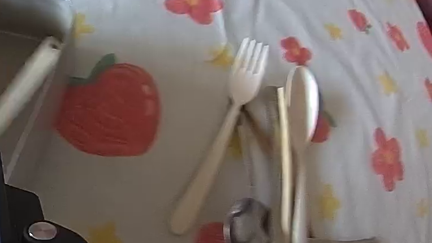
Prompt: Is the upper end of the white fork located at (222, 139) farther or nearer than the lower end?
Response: farther

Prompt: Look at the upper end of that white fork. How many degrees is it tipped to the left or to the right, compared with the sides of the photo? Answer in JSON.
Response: {"direction": "right", "degrees": 24}

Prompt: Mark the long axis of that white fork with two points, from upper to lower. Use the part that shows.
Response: (257, 41) and (173, 232)

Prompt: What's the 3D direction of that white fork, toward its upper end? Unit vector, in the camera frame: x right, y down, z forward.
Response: x=0.35, y=-0.74, z=0.57

